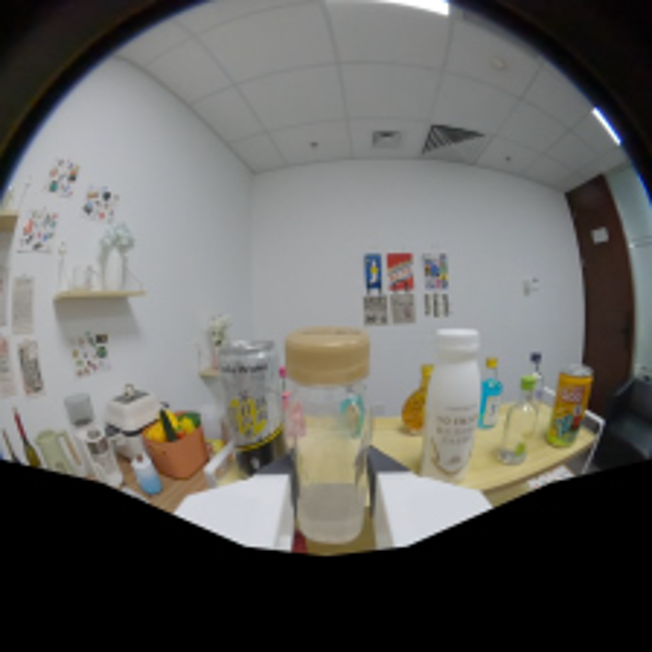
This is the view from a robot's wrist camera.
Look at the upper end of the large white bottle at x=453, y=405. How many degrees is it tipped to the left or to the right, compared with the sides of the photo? To the right by 8 degrees.
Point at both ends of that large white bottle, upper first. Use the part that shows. x=459, y=330 and x=438, y=479
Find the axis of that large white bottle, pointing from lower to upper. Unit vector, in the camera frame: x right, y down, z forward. [0.02, -1.00, -0.01]
